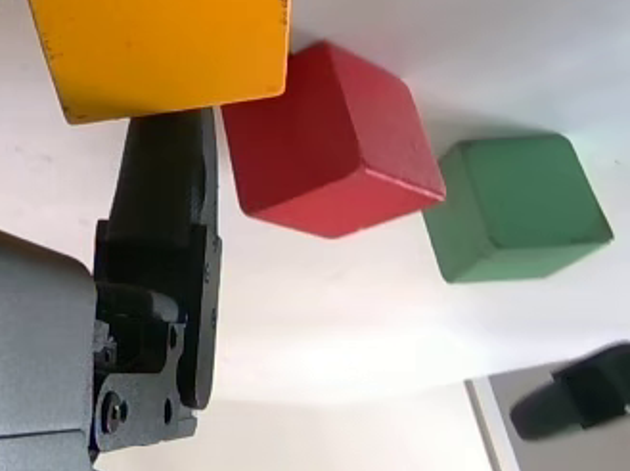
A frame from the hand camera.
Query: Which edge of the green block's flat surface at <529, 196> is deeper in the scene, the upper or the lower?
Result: The upper edge.
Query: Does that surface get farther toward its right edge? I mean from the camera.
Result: Yes.
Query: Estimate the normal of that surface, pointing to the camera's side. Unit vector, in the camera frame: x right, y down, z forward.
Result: (0.25, -0.32, -0.91)
